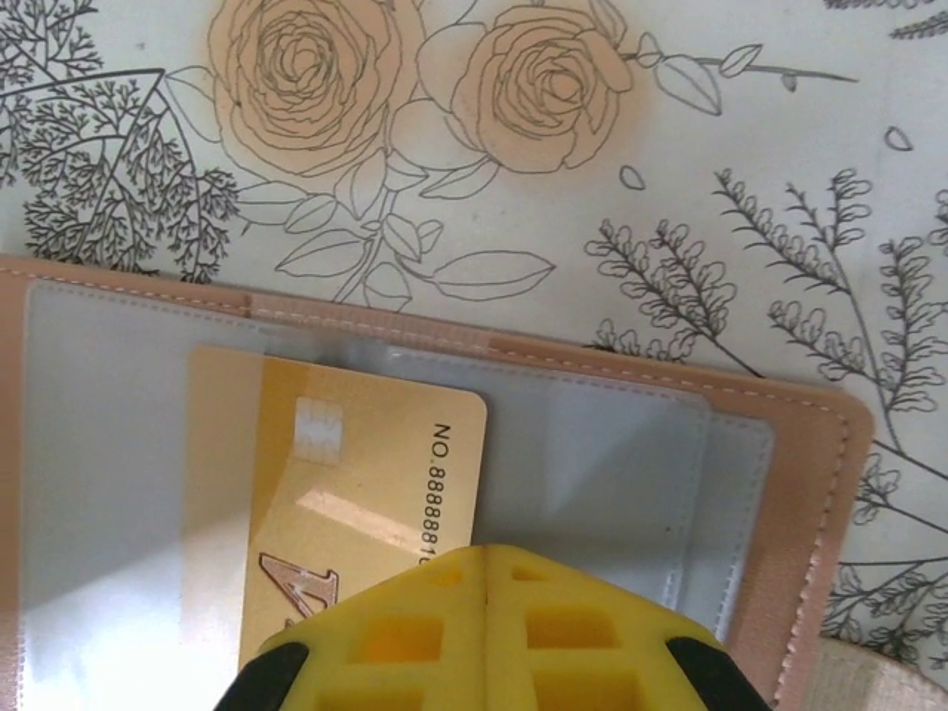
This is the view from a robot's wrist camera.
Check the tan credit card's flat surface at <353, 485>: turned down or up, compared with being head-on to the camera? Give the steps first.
Normal (right, down, forward): (-0.23, 0.14, -0.96)
Result: down
